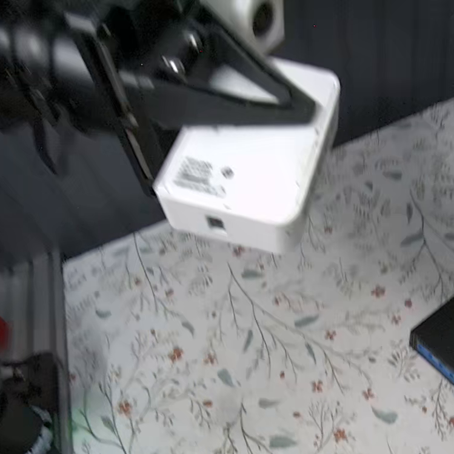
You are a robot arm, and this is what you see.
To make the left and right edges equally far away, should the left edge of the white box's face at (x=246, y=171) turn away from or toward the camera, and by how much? turn it toward the camera by 10°
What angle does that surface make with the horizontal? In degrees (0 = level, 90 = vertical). 15°
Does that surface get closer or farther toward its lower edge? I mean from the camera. closer
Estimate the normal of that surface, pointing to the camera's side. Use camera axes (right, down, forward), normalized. (-0.17, -0.63, -0.76)
